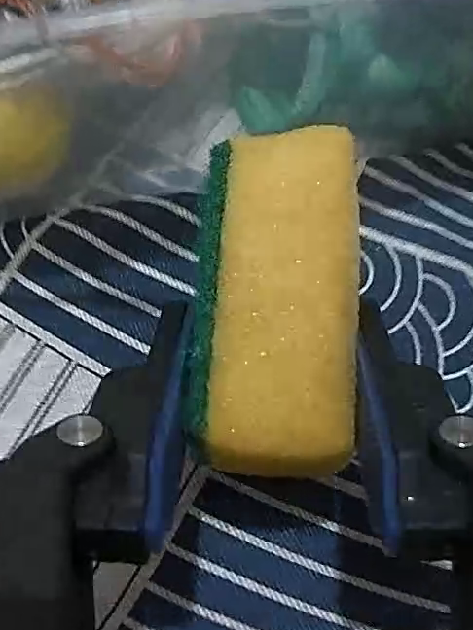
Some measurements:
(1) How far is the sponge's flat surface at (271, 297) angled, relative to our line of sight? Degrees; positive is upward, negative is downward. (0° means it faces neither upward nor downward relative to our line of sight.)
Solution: 20
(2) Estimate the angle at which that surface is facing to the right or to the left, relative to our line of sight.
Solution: 3 degrees to the left
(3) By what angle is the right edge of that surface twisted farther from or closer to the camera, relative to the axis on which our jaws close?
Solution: 4 degrees closer to the camera
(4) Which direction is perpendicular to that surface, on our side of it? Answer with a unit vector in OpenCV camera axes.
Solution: [-0.10, -0.31, -0.94]
